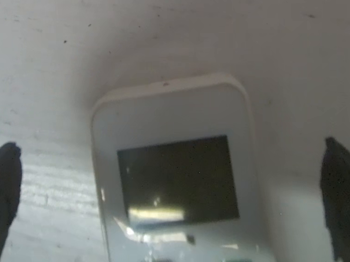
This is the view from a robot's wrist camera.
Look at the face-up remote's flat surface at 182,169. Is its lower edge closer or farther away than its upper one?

farther away

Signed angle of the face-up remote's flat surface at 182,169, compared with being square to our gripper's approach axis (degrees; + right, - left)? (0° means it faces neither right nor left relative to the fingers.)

-7

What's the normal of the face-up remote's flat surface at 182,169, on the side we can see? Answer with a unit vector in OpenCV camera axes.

x=-0.08, y=0.36, z=-0.93

